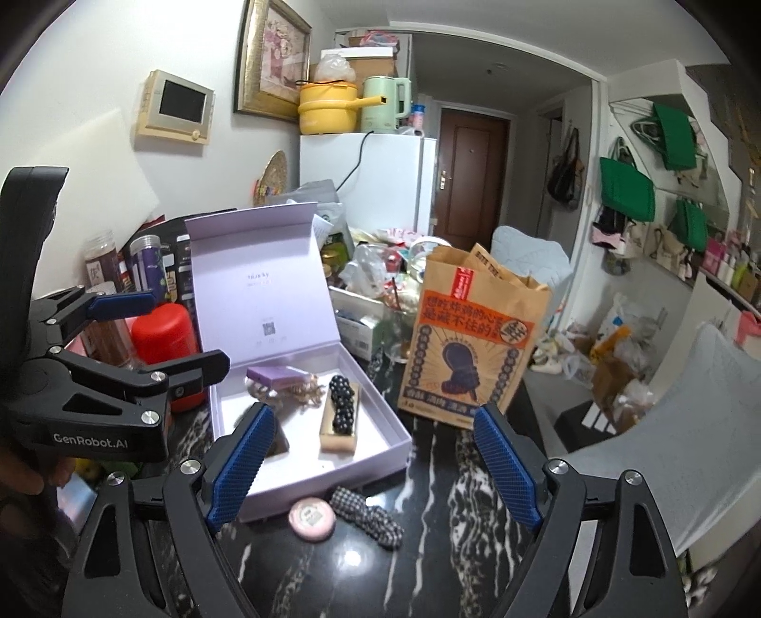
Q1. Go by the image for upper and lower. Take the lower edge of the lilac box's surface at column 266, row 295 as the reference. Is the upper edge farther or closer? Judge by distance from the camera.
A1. farther

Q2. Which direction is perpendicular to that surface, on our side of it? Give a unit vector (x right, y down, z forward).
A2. (0.40, -0.24, -0.89)

